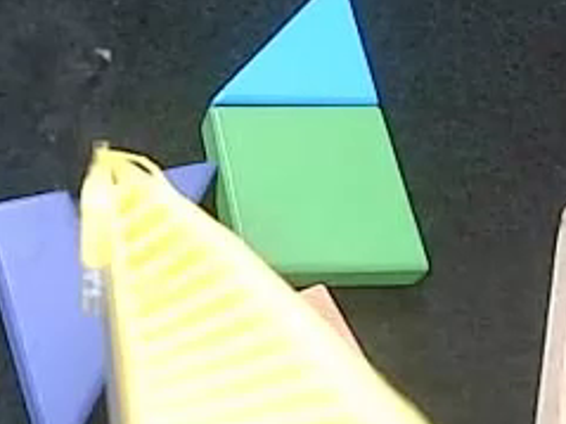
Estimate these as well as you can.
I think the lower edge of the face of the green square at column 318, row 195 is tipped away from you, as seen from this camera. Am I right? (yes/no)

no

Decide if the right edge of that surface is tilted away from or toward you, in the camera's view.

away from me

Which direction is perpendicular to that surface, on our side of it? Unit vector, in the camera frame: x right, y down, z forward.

(0.31, -0.42, -0.85)

